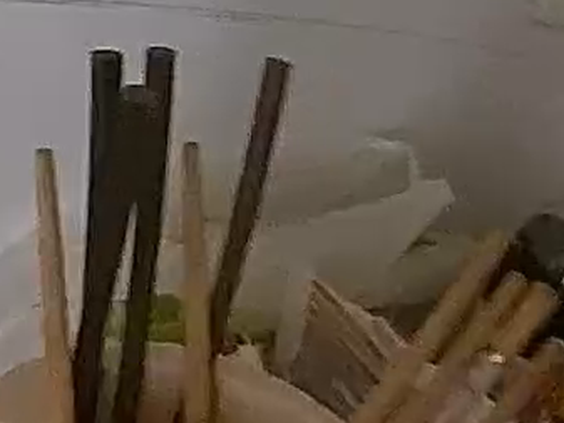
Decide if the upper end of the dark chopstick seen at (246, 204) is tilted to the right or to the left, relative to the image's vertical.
Right.
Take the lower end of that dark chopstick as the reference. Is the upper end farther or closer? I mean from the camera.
Closer.
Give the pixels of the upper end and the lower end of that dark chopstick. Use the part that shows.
(278, 58) and (208, 349)
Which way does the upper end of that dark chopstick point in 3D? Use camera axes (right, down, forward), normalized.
(0.26, -0.92, -0.30)
